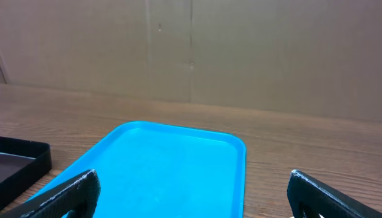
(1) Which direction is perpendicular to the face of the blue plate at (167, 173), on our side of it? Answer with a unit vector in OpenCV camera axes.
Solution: (0.00, -0.91, -0.42)
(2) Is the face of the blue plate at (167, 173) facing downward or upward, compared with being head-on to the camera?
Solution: Up.
